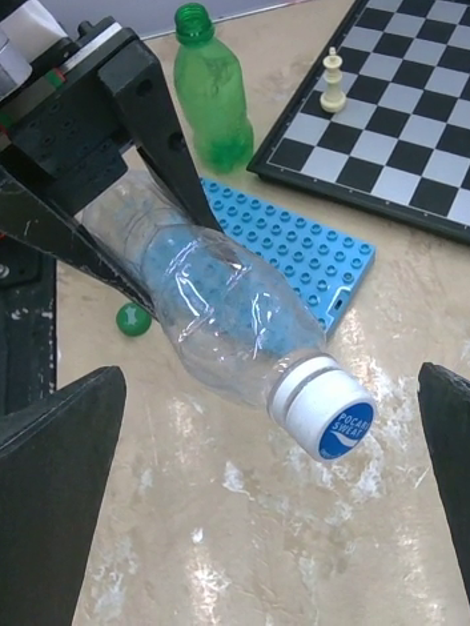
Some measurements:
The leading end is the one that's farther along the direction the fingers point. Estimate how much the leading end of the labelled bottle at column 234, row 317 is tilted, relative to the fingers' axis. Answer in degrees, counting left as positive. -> 38
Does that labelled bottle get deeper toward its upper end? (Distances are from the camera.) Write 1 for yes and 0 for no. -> 1
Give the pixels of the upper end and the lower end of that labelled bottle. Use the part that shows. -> column 108, row 188 and column 357, row 442
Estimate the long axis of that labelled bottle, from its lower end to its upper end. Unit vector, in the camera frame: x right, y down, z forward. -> [-0.57, -0.58, 0.58]
